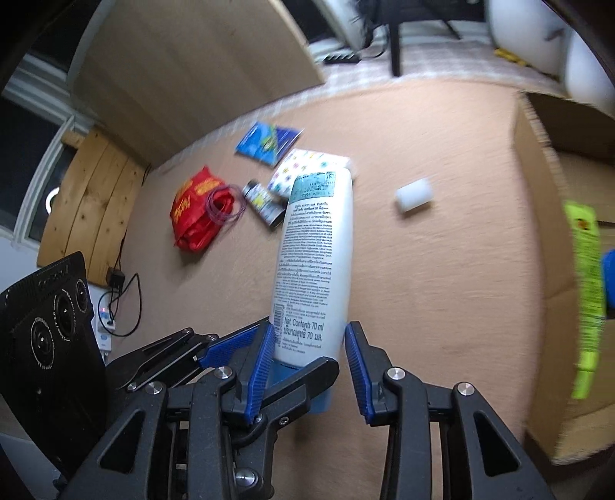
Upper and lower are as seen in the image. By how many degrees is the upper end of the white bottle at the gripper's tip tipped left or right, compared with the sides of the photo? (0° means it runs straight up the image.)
9° right
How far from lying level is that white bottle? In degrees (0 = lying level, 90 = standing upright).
3°
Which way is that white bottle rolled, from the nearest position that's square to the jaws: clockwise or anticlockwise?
clockwise
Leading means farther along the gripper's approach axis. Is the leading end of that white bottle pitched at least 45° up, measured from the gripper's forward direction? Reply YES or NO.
YES
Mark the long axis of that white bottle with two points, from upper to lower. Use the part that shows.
(328,165) and (294,387)
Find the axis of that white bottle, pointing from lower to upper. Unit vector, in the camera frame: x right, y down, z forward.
[0.15, -0.97, 0.20]
